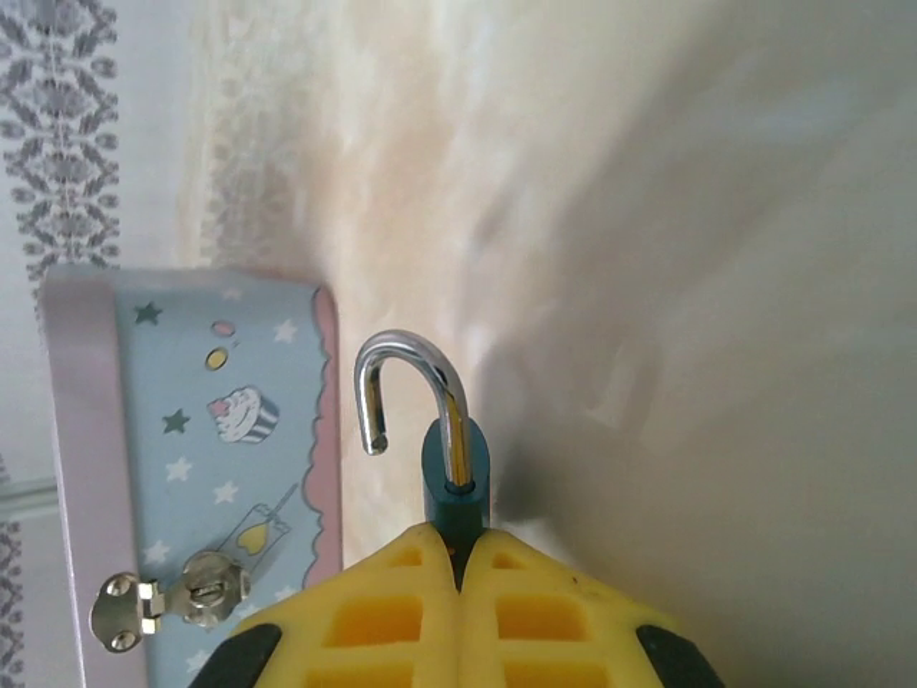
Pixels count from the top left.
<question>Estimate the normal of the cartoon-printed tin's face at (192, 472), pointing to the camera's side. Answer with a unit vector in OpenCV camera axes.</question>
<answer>x=0.58, y=0.15, z=-0.80</answer>
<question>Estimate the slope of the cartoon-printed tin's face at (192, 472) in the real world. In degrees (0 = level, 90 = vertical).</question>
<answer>89°</answer>
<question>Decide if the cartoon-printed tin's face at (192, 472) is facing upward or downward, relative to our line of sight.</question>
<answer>Down</answer>
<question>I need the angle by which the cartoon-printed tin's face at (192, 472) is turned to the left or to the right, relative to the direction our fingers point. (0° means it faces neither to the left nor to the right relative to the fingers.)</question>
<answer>Right by 36°</answer>
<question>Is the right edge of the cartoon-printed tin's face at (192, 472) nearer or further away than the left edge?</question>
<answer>Further away</answer>
